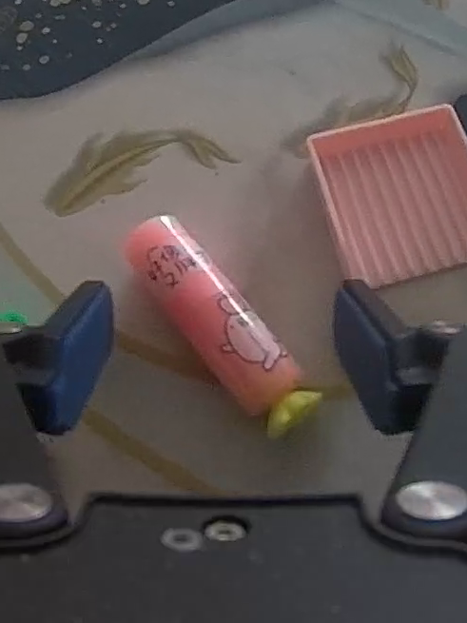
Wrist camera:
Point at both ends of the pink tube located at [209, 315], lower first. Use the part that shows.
[281, 404] and [139, 224]
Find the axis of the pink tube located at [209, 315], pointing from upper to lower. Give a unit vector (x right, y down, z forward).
[0.59, 0.74, -0.31]
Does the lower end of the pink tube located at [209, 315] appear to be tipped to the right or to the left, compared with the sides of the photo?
right
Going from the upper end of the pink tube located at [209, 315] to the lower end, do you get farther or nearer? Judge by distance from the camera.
nearer
